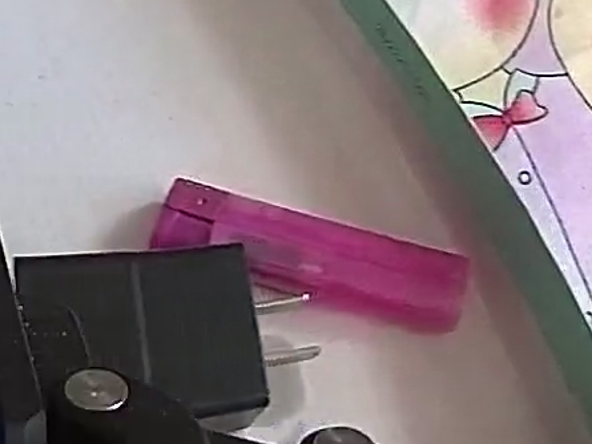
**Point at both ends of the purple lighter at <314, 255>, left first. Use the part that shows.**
<165, 197> and <462, 310>

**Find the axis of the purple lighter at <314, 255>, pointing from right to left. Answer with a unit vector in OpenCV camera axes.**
[-0.93, -0.36, -0.06]

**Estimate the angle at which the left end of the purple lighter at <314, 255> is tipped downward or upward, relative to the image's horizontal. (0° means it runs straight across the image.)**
Upward by 21°

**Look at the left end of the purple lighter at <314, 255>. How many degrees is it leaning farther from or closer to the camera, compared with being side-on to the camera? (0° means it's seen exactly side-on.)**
Closer to the camera by 6°

